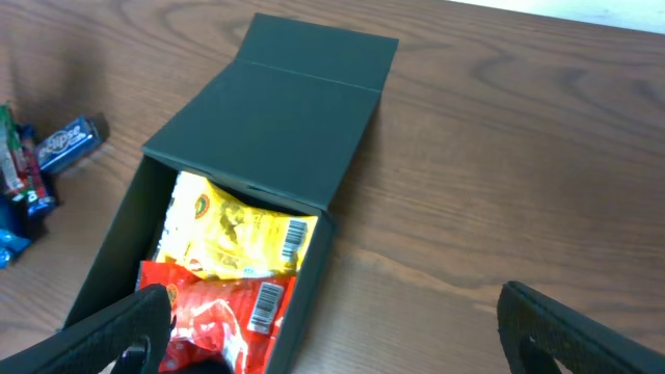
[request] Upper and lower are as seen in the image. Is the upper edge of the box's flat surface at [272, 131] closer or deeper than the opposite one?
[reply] Deeper
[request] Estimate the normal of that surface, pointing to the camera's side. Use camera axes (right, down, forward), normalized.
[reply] x=0.03, y=-0.64, z=-0.77
